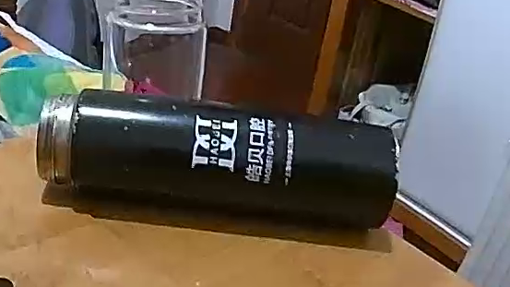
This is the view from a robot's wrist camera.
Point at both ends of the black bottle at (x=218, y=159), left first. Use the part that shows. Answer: (x=37, y=136) and (x=397, y=186)
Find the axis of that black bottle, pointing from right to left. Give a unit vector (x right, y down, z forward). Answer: x=-0.98, y=-0.13, z=-0.16
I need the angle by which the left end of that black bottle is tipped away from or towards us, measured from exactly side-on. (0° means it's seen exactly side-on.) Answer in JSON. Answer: {"direction": "towards", "degrees": 7}
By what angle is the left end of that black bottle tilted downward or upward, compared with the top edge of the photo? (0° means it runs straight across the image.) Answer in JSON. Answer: {"direction": "up", "degrees": 8}
